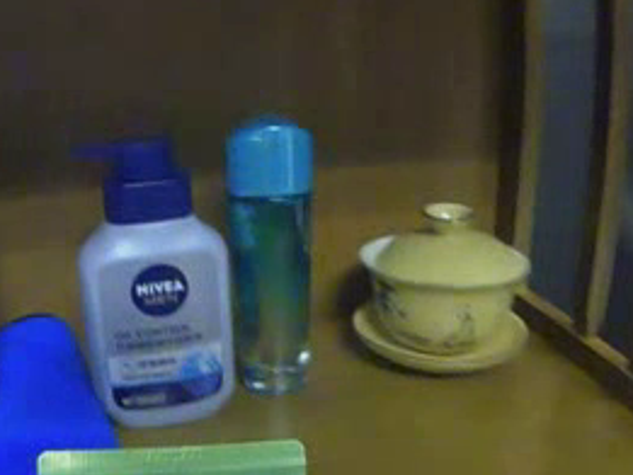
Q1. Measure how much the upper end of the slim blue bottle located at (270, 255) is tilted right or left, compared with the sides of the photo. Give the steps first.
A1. Ends: upper (262, 117); lower (275, 393)
Result: 3° left

